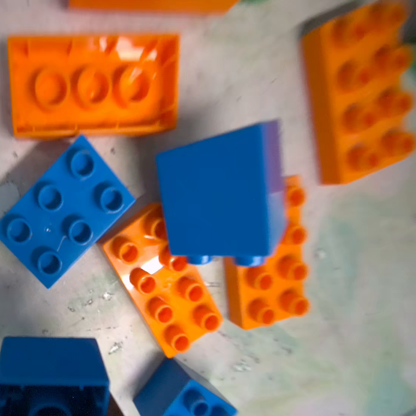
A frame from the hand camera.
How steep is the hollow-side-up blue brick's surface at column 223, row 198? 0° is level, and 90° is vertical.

56 degrees

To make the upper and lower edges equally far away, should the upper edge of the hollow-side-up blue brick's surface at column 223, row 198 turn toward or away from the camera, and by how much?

Turn it 8 degrees away from the camera

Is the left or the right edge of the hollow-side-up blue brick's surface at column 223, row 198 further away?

The left edge

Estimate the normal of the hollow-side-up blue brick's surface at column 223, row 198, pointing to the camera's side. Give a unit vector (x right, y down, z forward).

(-0.33, 0.15, -0.93)

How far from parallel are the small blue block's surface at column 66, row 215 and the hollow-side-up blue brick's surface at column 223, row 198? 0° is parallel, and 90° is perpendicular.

56 degrees

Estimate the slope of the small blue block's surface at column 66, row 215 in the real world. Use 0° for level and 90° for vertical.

3 degrees

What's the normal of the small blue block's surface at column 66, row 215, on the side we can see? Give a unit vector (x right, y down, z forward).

(0.59, 0.03, -0.81)

